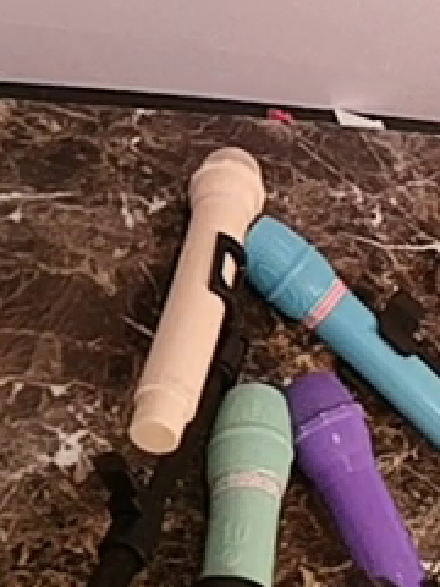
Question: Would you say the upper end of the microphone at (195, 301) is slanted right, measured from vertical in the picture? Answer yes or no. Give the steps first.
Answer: Ends: upper (234, 148); lower (150, 453)
Result: Yes.

